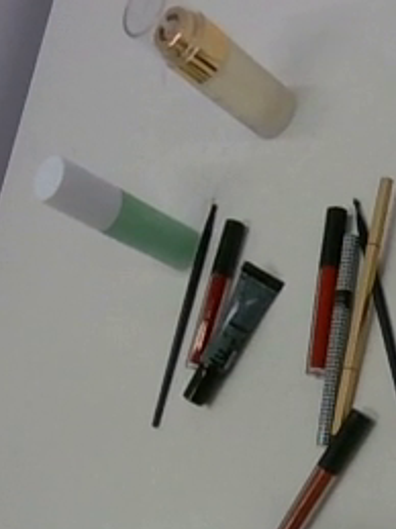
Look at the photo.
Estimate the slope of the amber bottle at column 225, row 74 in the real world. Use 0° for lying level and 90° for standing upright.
86 degrees
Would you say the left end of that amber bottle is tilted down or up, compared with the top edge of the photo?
up
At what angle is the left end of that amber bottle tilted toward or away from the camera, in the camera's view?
toward by 32 degrees
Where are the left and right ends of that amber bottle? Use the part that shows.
column 157, row 24 and column 288, row 122
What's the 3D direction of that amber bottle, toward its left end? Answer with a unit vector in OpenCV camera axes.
[-0.74, -0.34, -0.58]
